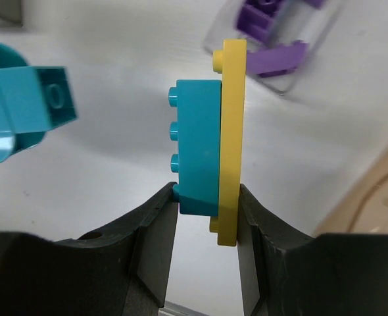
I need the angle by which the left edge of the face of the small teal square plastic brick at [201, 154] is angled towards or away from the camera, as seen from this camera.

away by 8°

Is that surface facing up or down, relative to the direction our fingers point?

up

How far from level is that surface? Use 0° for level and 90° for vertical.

11°

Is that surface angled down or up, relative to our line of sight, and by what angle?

down by 15°

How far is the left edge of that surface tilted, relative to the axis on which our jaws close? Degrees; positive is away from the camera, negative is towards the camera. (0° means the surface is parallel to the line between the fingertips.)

4

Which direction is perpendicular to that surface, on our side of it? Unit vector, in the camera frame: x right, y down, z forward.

(-0.15, 0.27, -0.95)

